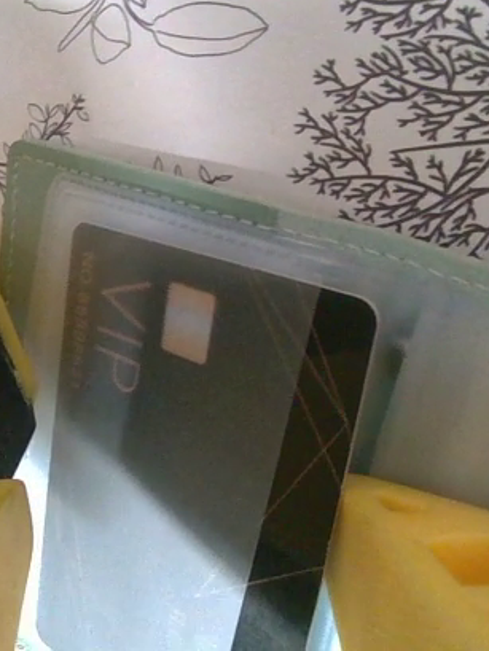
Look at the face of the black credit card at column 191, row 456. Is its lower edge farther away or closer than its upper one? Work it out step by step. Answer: Normal (right, down, forward): (-0.45, 0.20, -0.87)
Result: Farther away
